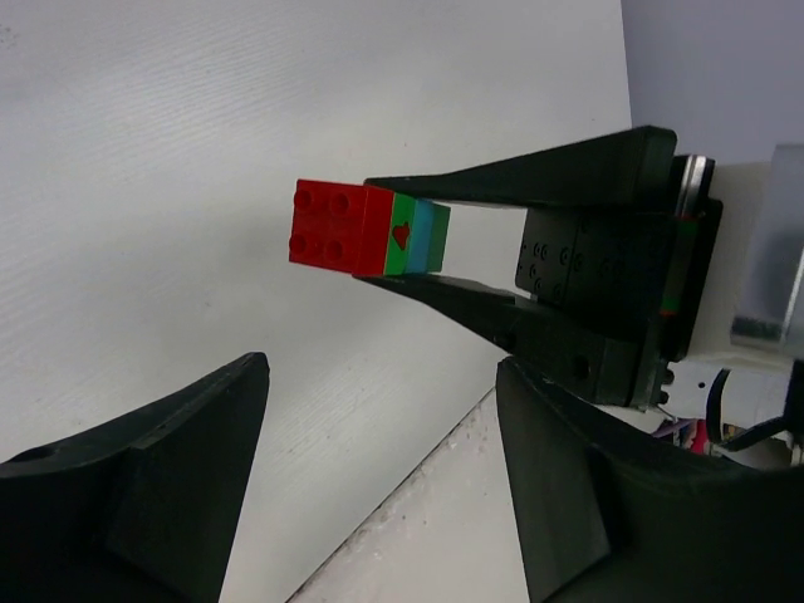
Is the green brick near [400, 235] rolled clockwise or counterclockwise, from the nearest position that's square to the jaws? Clockwise
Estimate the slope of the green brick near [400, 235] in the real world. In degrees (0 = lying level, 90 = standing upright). 1 degree
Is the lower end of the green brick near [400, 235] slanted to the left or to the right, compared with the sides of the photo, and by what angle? To the left by 9 degrees
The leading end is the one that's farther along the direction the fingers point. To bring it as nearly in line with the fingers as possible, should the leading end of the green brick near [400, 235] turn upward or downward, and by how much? Turn it downward by 48 degrees
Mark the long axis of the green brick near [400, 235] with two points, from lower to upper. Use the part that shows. [393, 275] and [406, 195]
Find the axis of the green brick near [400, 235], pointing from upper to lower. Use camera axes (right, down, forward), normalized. x=-0.16, y=0.98, z=0.12
